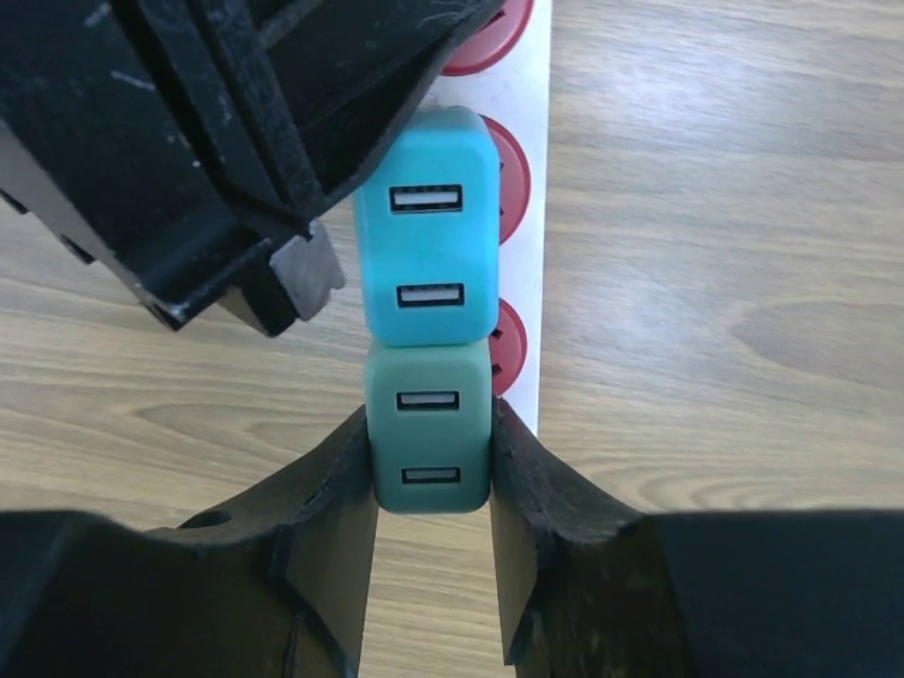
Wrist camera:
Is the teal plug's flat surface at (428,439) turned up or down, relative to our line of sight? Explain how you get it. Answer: Normal (right, down, forward): x=0.03, y=0.35, z=-0.94
Result: Down
